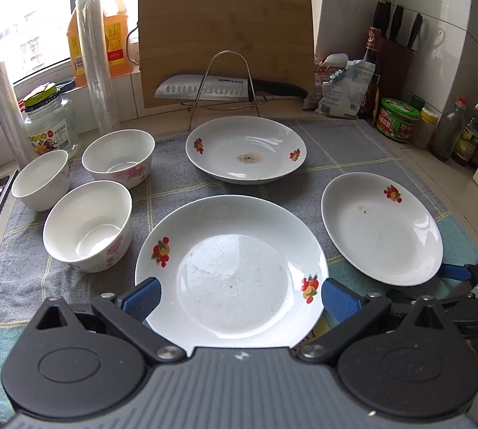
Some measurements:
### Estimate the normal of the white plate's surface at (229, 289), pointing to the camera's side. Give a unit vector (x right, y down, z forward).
[0.04, -0.67, -0.74]

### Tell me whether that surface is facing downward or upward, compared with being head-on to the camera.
Up

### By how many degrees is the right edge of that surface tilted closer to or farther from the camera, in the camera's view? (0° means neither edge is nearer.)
0 degrees

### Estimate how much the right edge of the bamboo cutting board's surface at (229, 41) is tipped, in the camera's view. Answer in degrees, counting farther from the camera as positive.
16

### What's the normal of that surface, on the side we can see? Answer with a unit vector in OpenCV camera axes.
[0.31, 0.46, -0.83]

